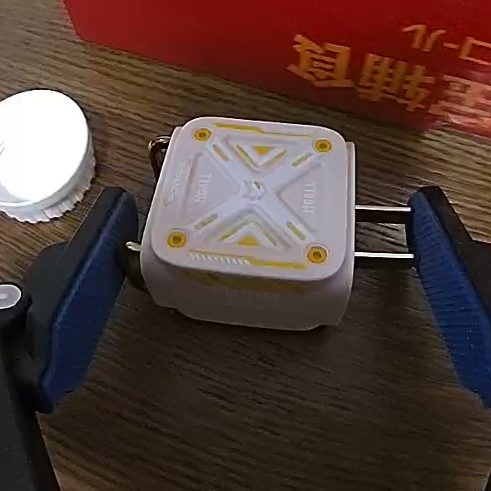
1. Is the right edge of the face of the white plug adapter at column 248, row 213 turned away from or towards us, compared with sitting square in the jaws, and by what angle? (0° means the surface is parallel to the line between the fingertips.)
0 degrees
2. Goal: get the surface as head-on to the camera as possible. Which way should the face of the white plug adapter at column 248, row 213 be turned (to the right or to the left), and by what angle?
turn it 2 degrees to the right
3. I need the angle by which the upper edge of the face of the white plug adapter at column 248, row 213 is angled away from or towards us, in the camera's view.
28 degrees away from us
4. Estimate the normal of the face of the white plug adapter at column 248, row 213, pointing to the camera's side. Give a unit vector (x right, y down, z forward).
x=-0.03, y=-0.41, z=-0.91
